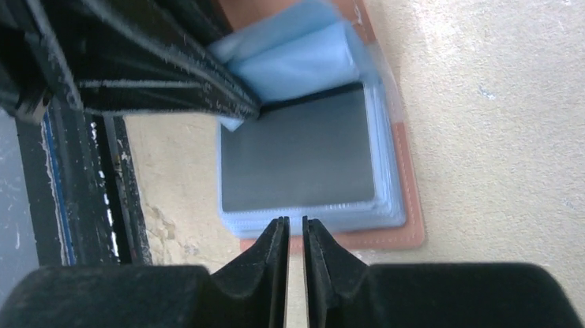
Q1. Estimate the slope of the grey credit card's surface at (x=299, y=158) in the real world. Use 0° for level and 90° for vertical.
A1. 5°

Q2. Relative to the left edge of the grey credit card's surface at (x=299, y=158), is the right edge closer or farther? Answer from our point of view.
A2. Closer

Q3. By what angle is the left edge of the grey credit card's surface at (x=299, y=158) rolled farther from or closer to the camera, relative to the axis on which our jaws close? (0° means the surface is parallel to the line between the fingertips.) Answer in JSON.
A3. {"direction": "farther", "degrees": 29}

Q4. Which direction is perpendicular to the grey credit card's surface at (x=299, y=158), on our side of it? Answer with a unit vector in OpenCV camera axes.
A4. [-0.51, 0.00, -0.86]

